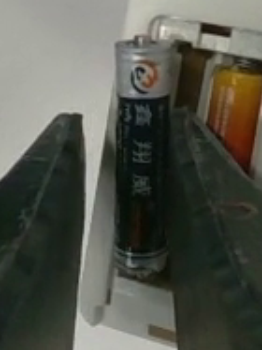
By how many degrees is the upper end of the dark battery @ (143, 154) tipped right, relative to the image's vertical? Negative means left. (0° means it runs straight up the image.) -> 4
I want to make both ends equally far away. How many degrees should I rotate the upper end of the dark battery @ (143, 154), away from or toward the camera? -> Turn it 13 degrees away from the camera.
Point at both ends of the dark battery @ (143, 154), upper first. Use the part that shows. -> (150, 37) and (136, 277)
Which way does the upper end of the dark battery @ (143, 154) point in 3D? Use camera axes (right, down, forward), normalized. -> x=0.06, y=-0.97, z=-0.25
